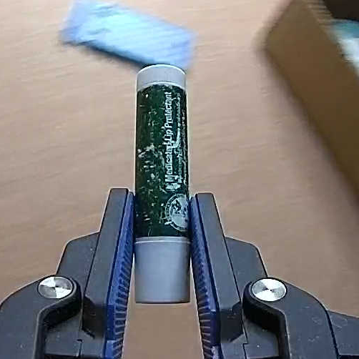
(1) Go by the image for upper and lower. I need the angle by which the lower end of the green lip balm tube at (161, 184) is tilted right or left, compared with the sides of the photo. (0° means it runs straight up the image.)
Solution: left by 1 degree
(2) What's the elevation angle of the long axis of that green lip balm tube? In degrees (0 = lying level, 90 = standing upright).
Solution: 1 degree
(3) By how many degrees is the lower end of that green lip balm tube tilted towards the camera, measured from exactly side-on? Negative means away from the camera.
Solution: 24
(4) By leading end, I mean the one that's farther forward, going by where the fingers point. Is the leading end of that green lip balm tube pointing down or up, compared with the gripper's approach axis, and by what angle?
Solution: up by 40 degrees
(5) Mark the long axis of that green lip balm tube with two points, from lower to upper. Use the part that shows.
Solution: (160, 304) and (162, 63)
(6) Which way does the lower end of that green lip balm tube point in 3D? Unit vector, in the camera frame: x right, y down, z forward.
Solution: [0.01, 0.92, -0.39]
